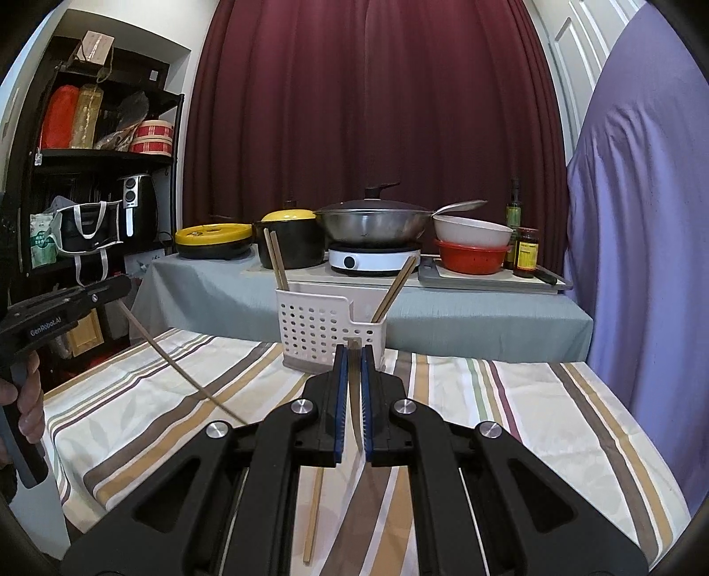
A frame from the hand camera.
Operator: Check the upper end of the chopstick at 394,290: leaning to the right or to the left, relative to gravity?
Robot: To the right.
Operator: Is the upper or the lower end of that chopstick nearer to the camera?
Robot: The upper end.
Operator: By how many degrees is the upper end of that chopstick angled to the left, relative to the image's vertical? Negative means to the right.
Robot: -31
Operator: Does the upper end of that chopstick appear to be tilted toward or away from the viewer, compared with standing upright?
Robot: Toward the viewer.
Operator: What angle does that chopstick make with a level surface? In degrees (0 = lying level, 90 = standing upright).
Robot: 55 degrees.
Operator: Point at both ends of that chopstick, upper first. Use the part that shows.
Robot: 414,256 and 373,324
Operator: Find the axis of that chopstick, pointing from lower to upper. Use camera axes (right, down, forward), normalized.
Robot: x=0.31, y=-0.67, z=-0.67
